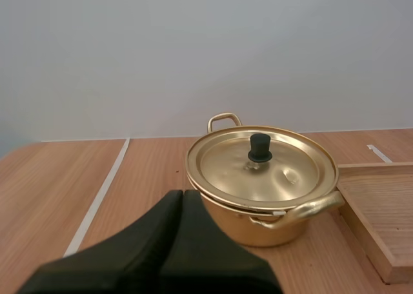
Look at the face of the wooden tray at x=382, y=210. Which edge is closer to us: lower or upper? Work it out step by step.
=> Normal (right, down, forward): [-0.04, -0.86, -0.51]
Result: the lower edge
